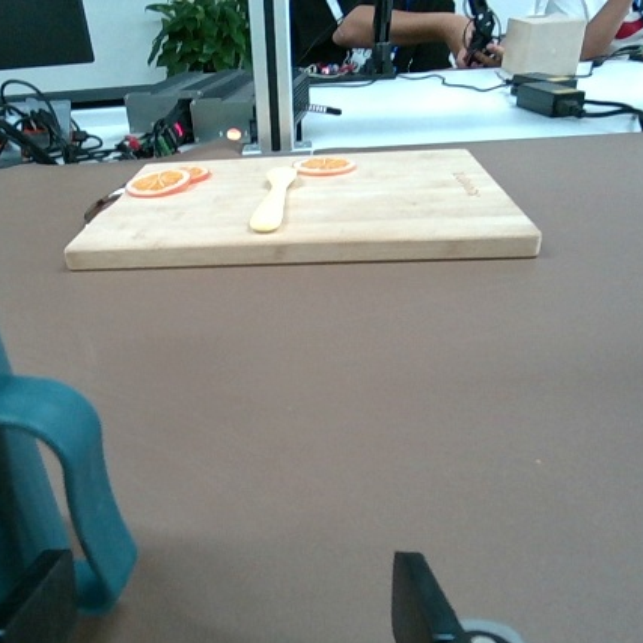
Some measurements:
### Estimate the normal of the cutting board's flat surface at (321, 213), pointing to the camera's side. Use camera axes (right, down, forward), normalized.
(-0.02, -0.87, -0.49)

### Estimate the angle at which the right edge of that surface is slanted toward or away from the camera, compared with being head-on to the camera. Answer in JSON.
{"direction": "toward", "degrees": 5}

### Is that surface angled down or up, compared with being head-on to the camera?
up

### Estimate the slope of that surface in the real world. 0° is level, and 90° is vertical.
1°

